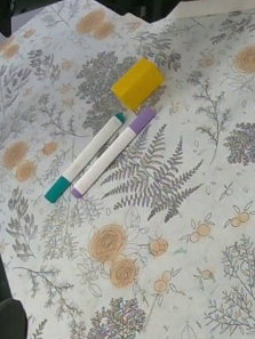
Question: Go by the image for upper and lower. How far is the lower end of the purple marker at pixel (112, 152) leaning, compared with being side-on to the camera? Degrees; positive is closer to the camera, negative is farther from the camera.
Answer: 5

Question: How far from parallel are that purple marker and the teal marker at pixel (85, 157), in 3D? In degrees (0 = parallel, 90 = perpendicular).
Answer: 4°

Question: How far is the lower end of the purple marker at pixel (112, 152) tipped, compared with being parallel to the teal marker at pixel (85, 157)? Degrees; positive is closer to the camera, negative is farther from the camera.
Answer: -3

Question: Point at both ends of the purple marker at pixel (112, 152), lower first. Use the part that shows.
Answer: (73, 195) and (152, 109)

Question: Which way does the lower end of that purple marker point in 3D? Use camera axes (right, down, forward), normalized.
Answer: [-0.68, 0.73, -0.08]

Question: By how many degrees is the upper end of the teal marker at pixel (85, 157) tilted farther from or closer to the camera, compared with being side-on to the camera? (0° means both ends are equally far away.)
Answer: farther by 6°

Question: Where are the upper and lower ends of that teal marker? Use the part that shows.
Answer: (123, 114) and (47, 200)

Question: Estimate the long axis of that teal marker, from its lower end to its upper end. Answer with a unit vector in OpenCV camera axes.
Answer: [0.65, -0.75, 0.14]

